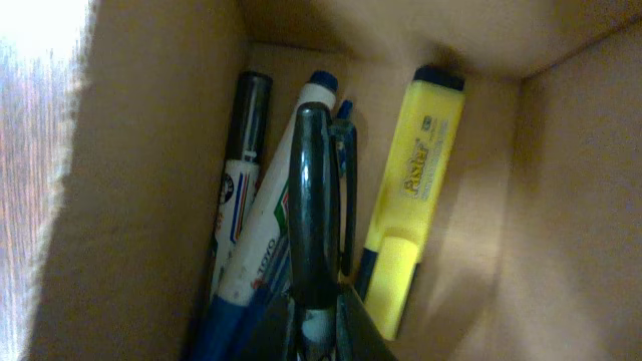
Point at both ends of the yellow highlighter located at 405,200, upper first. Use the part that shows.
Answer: 439,67 and 370,333
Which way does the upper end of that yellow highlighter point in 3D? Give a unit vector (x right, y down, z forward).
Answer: [0.27, -0.96, 0.08]
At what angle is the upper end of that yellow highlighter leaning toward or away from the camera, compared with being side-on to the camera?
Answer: 6 degrees away from the camera.
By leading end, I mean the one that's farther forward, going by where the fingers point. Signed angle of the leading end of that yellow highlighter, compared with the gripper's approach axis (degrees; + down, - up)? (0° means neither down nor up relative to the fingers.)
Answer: -60
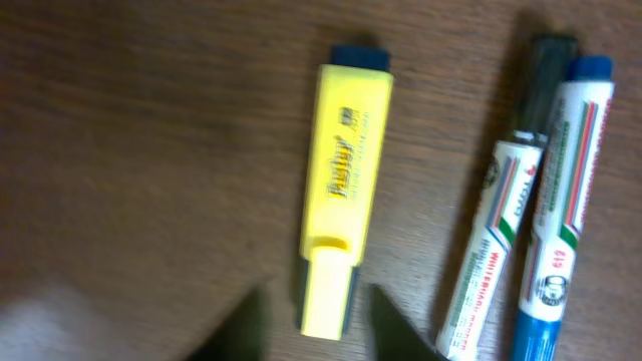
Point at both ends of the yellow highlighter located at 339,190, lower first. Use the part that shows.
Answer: 321,338 and 357,46
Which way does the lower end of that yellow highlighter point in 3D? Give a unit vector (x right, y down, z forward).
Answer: [-0.11, 0.97, 0.21]
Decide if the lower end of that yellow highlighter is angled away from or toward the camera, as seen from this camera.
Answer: Away from the camera.
